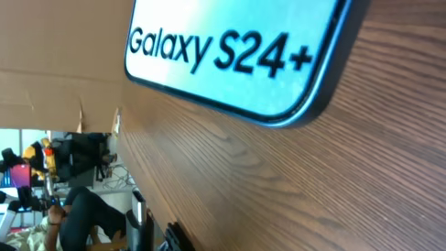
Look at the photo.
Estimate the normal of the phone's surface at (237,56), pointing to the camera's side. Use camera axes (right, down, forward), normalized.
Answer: x=-0.63, y=-0.13, z=-0.77
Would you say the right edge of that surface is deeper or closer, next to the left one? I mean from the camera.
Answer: Closer.
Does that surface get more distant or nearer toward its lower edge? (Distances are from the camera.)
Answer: Nearer.
